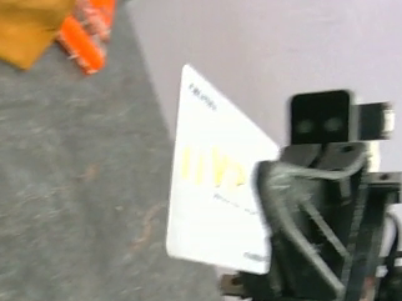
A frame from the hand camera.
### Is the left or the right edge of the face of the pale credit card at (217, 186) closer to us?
Left.

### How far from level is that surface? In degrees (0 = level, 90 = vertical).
23°.

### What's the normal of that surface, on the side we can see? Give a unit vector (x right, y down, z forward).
x=0.90, y=-0.01, z=-0.43

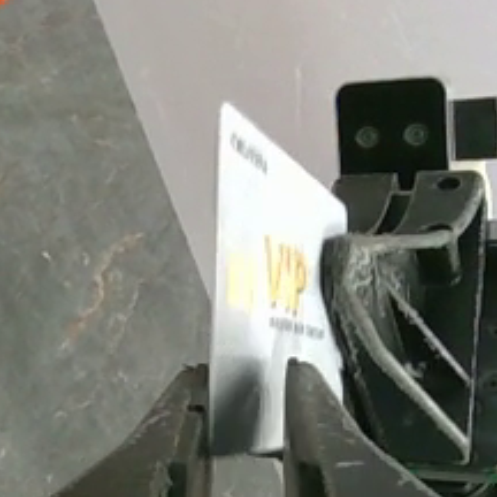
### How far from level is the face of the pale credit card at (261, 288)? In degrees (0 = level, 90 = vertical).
22°.

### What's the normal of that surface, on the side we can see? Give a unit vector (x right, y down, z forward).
x=0.95, y=0.00, z=-0.32

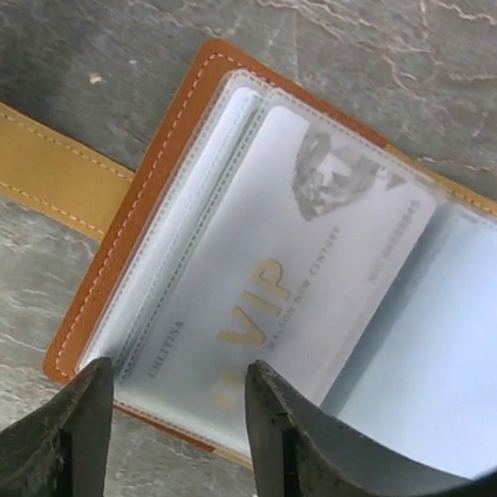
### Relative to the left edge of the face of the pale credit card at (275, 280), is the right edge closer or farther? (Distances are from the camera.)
Farther.

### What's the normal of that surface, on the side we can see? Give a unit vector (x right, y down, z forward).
x=0.18, y=0.11, z=-0.98

